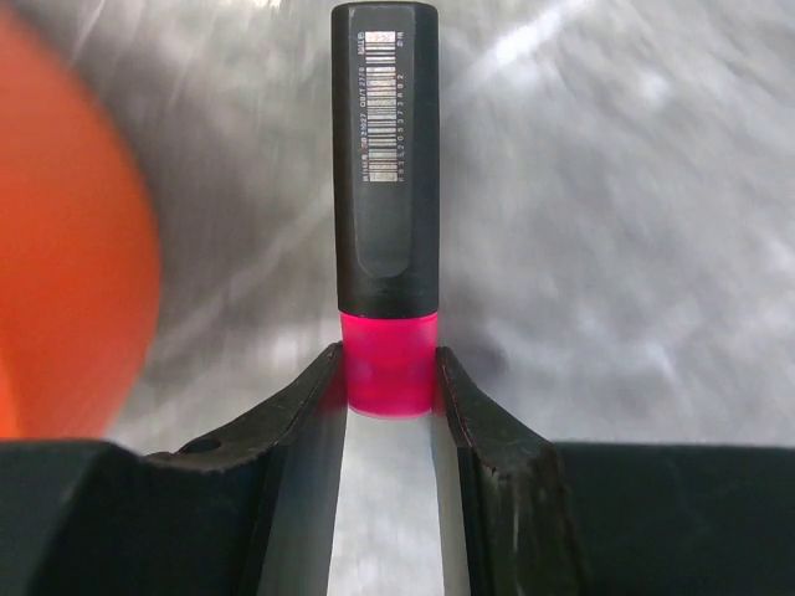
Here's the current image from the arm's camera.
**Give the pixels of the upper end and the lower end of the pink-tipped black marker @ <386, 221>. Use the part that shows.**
<381, 1> and <392, 417>

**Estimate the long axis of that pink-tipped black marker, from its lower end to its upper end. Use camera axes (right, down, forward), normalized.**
x=-0.02, y=-0.94, z=-0.33

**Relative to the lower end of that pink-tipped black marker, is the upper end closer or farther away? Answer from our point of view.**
Closer.

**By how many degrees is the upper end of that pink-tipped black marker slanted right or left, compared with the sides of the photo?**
1° left.

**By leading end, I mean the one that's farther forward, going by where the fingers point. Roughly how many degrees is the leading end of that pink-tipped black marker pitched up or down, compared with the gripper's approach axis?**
59° up.

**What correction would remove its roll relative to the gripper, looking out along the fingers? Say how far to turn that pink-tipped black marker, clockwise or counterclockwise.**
Turn it 1° clockwise.

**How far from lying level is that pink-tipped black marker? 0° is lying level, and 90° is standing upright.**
7°.

